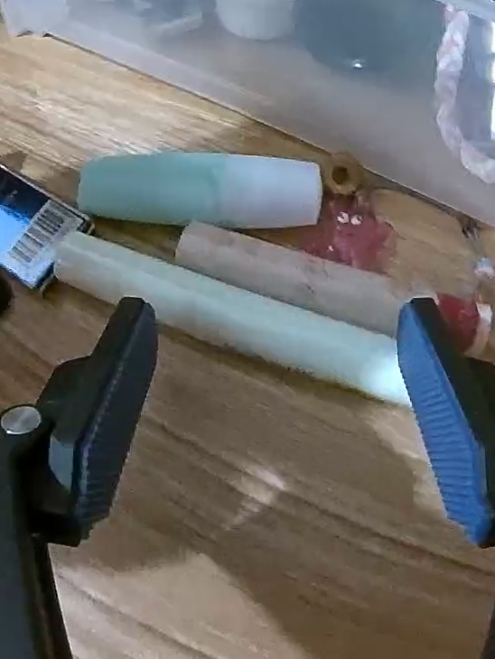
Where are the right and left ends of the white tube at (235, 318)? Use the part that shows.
(416, 377) and (57, 248)
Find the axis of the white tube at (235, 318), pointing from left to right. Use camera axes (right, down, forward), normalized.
[0.92, 0.33, -0.20]
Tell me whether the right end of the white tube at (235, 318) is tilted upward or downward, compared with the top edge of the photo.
Downward
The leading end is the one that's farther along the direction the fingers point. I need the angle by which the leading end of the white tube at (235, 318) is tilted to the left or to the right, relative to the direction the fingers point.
To the left by 72°
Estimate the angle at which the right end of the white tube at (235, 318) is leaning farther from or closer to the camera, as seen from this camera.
Closer to the camera by 15°
